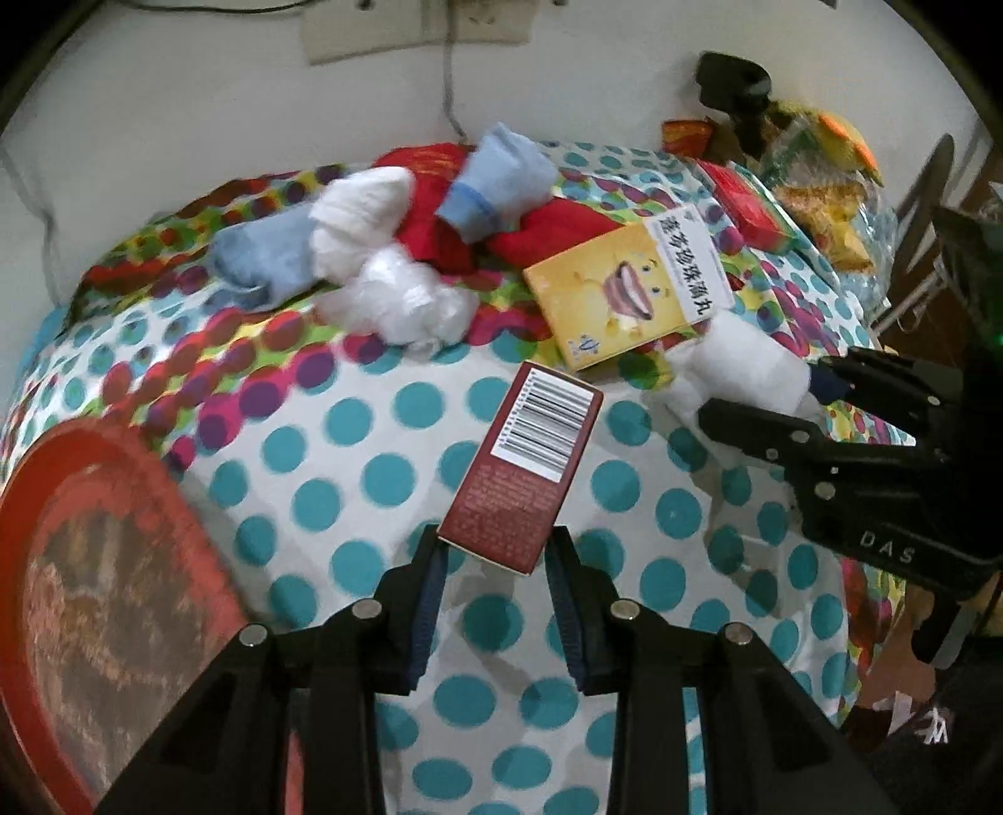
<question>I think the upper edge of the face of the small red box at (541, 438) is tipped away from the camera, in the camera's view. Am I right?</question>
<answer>Yes</answer>
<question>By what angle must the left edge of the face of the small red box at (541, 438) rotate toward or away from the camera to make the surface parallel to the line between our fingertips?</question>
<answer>Turn it 1° away from the camera</answer>
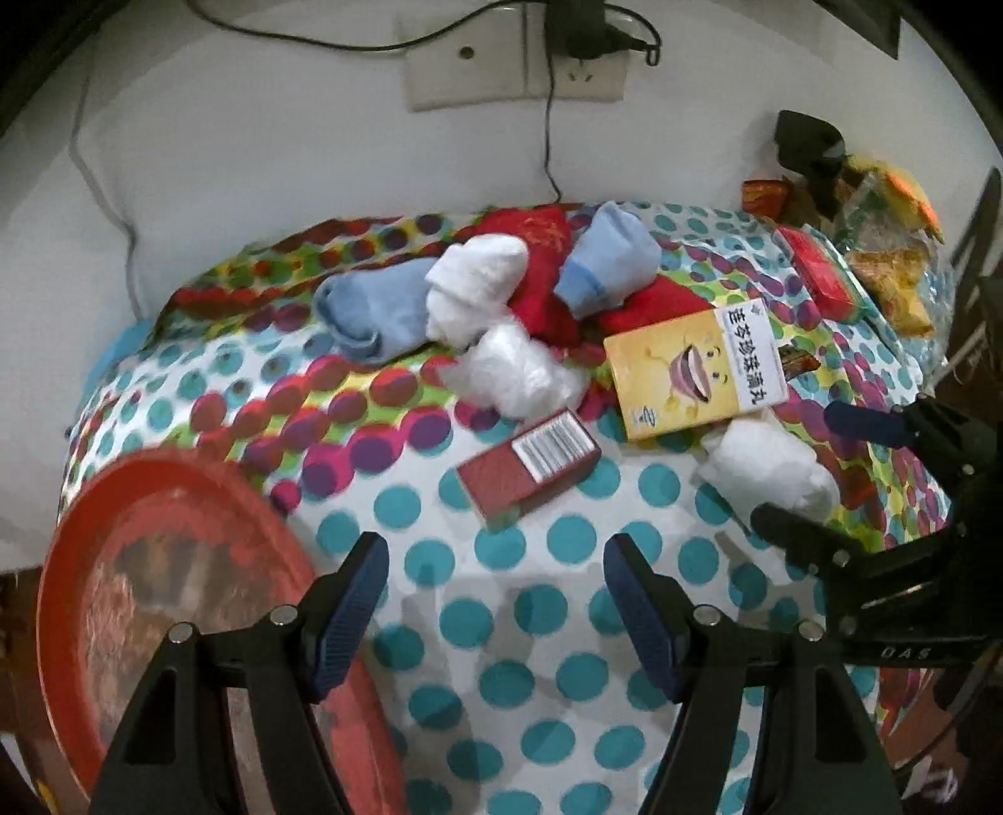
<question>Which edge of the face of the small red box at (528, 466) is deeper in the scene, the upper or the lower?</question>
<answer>Upper</answer>
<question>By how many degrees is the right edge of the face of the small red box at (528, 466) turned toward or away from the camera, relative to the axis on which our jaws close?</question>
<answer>2° toward</answer>
